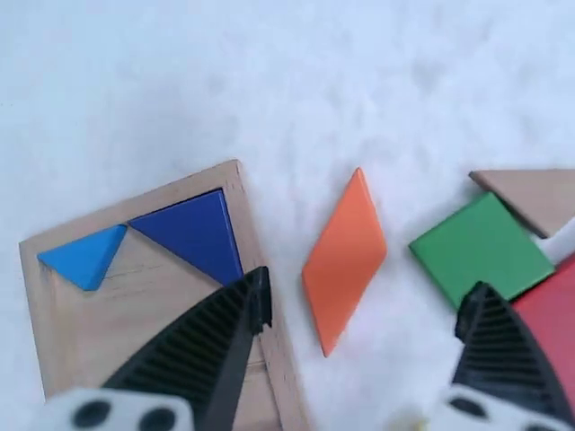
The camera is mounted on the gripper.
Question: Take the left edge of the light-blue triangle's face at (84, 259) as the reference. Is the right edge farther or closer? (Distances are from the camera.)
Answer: Closer.

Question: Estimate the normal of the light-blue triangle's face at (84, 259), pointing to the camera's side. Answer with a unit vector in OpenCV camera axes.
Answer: [-0.27, -0.09, -0.96]

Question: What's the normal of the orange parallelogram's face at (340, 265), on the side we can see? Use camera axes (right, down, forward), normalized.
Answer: [-0.26, -0.05, -0.97]

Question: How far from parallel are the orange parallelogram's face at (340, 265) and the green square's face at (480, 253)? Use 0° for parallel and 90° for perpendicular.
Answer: 4 deg.

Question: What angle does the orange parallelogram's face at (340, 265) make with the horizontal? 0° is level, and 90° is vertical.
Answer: 1 deg.

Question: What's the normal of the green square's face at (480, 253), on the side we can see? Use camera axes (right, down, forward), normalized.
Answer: [-0.32, -0.06, -0.95]

